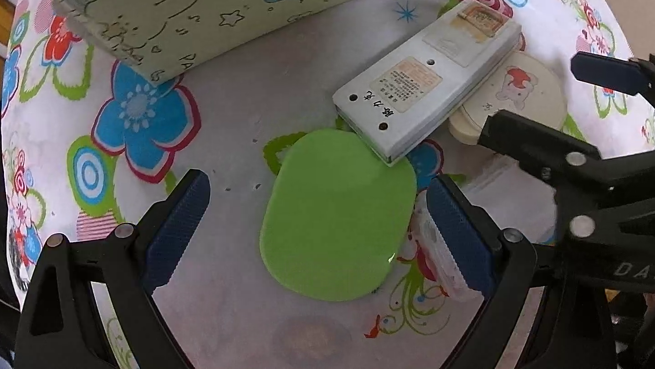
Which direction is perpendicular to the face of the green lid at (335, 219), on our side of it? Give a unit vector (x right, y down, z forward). [0.03, 0.02, -1.00]
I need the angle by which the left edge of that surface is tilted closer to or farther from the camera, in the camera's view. 3 degrees closer
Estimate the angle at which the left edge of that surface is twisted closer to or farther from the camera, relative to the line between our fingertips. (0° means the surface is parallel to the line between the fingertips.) 2 degrees farther
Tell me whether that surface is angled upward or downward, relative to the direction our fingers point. up
